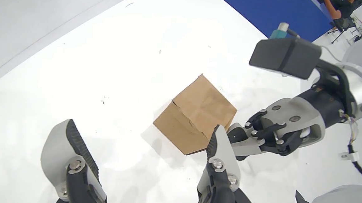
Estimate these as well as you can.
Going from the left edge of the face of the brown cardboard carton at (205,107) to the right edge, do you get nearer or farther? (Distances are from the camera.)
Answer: farther
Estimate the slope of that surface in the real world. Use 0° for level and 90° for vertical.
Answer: 1 degree
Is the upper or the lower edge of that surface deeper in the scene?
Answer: the upper edge
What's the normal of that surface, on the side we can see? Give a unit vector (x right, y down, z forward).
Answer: (0.45, -0.46, -0.77)
